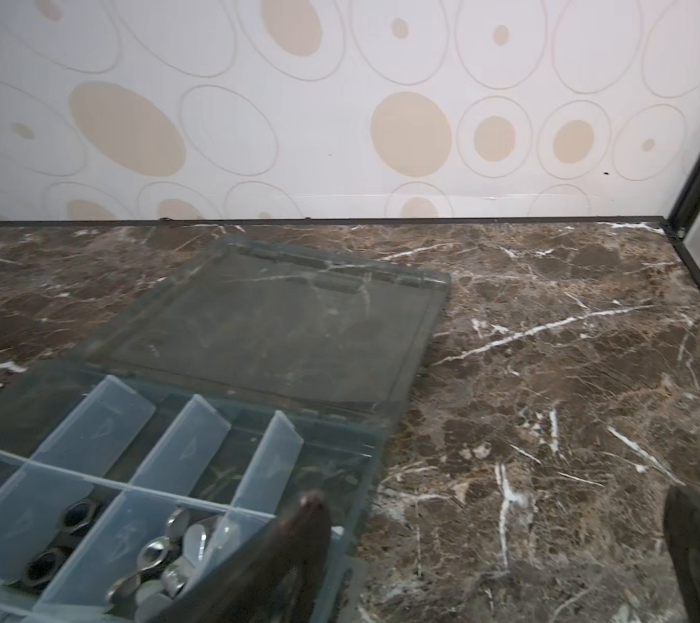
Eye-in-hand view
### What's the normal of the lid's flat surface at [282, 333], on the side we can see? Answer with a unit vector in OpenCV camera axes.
x=-0.23, y=-0.64, z=-0.73

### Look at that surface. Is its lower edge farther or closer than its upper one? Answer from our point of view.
closer

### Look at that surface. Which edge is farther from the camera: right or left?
left

